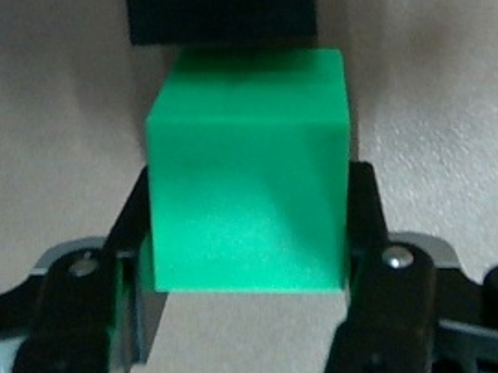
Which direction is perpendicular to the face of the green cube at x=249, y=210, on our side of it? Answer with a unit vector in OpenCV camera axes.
[-0.08, 0.39, -0.92]
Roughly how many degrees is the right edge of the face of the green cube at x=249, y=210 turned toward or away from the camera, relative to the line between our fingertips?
Toward the camera by 1°
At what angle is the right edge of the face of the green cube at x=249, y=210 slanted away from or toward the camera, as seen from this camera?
Toward the camera by 5°
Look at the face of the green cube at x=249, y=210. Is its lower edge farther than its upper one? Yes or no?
Yes
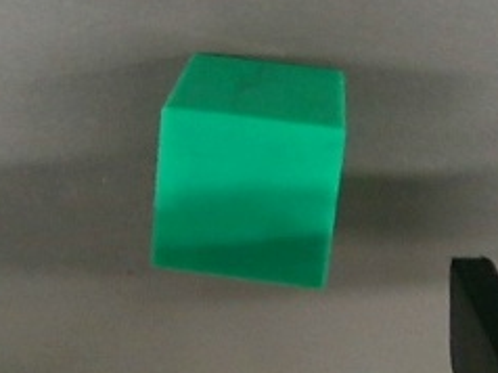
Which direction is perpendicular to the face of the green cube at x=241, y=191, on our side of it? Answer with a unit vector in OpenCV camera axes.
[-0.14, 0.41, -0.90]
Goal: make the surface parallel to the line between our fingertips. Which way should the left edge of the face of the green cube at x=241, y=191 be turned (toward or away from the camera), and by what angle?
Turn it toward the camera by 7°
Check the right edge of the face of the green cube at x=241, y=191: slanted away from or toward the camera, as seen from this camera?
Toward the camera
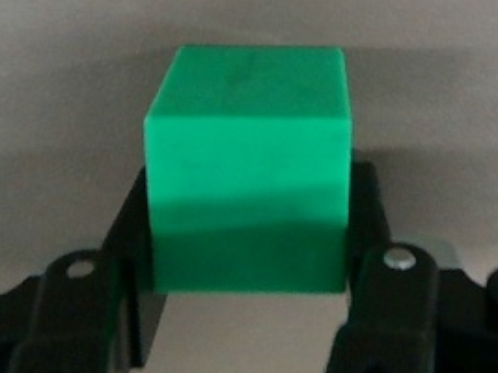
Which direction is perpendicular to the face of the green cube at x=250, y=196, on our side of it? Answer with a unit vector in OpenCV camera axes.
[-0.08, 0.48, -0.87]
